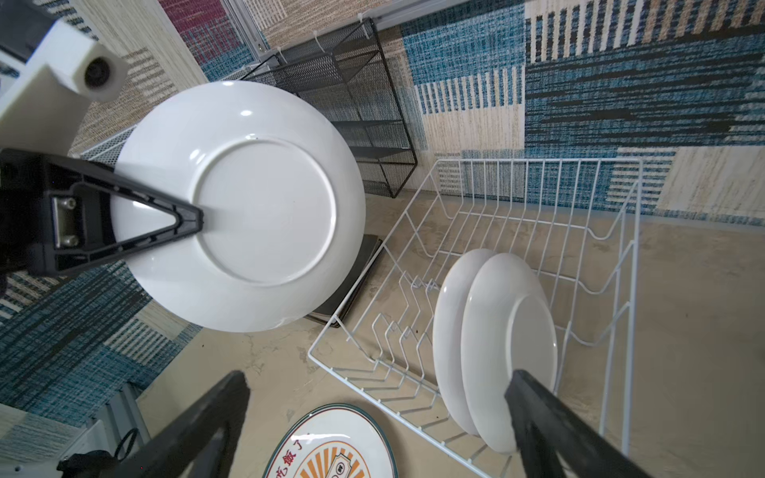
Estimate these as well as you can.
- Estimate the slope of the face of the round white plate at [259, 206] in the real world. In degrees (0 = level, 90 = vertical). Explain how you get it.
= Normal (right, down, forward): (0.42, 0.09, -0.91)
Up: (-0.33, -0.70, -0.64)
Result: 68°
